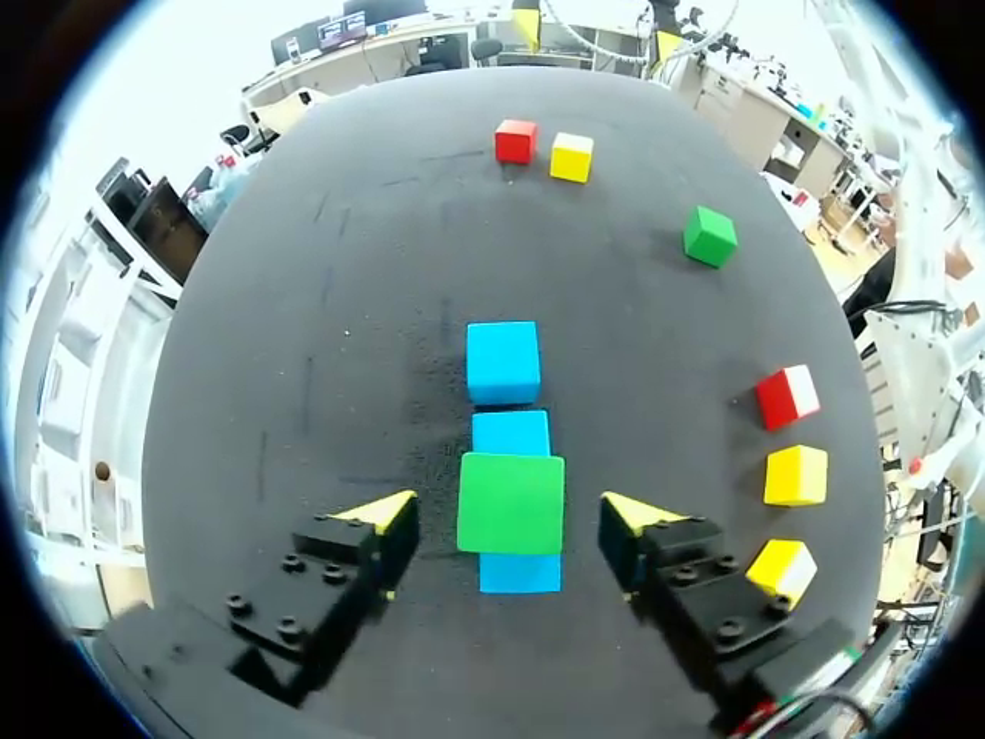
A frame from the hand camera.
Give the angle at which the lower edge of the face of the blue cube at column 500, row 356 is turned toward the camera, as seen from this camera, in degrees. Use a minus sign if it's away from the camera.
24
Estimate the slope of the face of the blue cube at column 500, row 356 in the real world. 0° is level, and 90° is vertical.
1 degree
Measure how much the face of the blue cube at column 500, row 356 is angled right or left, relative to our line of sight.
Left by 1 degree
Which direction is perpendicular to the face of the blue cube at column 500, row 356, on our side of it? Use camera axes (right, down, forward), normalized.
x=-0.04, y=-0.37, z=-0.93
